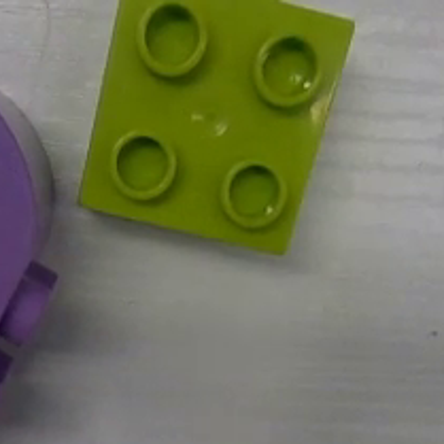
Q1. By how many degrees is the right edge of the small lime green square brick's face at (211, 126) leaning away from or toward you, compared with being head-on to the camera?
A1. Away by 5°.

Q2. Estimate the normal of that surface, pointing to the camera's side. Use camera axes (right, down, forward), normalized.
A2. (0.10, 0.11, -0.99)

